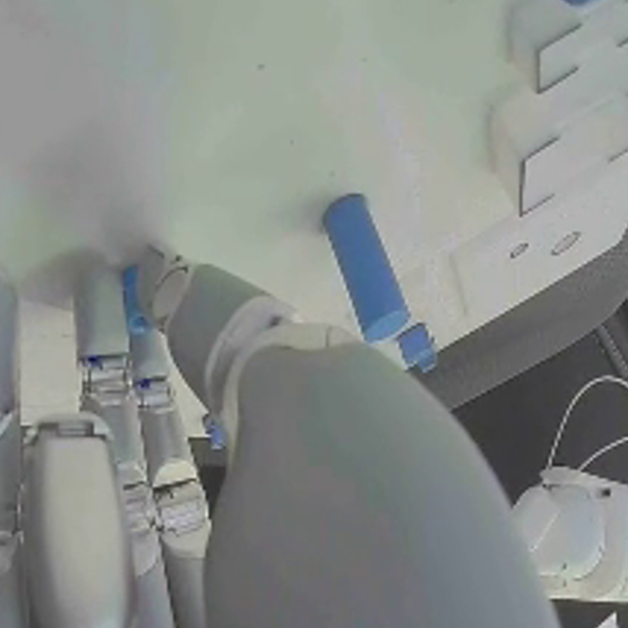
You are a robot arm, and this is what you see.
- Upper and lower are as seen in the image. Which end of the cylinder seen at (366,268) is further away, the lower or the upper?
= upper
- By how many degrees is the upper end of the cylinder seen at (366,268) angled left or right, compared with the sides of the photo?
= 21° left
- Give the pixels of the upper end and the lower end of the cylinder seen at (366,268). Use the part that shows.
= (338,199) and (391,337)
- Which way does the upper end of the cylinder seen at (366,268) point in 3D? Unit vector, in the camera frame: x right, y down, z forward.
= x=-0.32, y=-0.83, z=0.45
